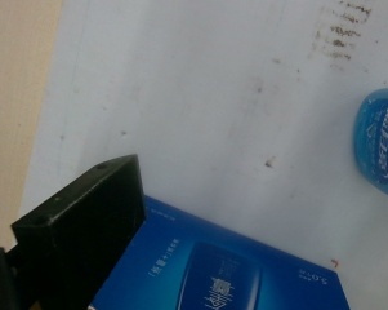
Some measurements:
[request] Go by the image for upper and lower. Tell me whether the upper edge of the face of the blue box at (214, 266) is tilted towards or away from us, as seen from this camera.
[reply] Away.
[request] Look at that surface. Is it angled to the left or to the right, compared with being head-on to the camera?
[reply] Right.
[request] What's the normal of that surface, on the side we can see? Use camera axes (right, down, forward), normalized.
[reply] x=0.33, y=-0.91, z=-0.27
